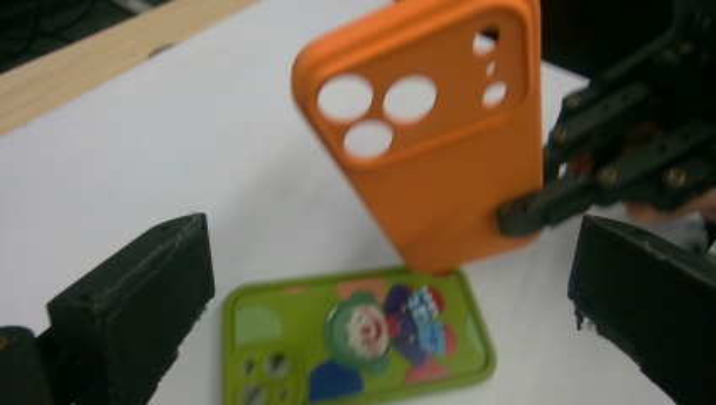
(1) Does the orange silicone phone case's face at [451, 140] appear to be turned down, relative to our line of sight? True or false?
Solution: true
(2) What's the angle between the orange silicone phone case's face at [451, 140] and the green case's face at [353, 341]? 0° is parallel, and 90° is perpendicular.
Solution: 87 degrees
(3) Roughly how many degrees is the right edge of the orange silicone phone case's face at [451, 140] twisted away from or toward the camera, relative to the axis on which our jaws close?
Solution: 7 degrees away from the camera
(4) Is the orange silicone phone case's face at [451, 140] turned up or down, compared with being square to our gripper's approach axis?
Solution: down
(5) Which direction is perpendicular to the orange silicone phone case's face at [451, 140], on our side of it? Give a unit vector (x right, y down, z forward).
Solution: (0.12, 0.78, -0.62)
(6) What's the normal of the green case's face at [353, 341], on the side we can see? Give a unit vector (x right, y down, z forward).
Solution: (0.16, -0.58, -0.80)
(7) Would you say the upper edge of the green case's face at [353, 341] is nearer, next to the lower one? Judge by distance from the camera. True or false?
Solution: false
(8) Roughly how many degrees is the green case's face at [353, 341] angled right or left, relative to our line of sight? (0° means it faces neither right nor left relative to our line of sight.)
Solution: 9 degrees right
